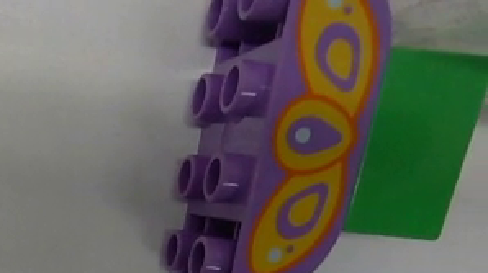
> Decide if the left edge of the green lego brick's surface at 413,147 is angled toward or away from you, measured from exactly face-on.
toward
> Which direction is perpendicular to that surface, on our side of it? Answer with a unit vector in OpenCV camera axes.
(0.36, -0.03, -0.93)
